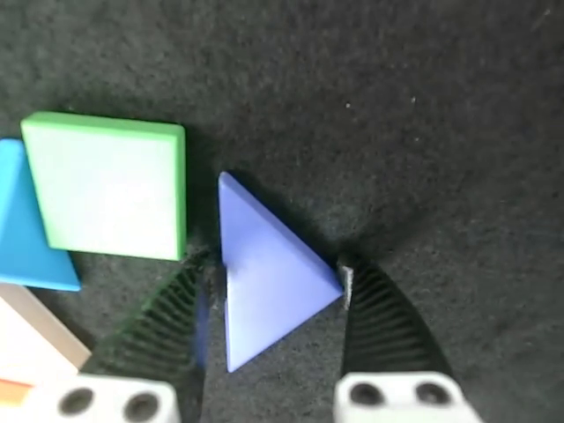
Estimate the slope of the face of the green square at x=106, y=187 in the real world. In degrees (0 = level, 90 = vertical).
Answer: 2°
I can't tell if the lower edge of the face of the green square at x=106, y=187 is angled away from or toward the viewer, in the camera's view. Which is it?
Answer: away from the viewer
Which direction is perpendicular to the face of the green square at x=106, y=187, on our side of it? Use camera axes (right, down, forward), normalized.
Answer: x=-0.06, y=0.51, z=-0.86
